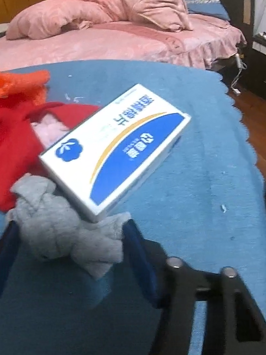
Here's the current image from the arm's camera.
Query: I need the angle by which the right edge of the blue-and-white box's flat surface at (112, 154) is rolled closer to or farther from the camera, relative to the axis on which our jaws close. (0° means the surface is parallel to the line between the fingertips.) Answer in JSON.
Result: {"direction": "closer", "degrees": 8}
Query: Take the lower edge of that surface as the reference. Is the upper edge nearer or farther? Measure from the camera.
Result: Farther
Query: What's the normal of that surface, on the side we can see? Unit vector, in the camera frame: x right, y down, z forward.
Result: [0.15, -0.41, -0.90]
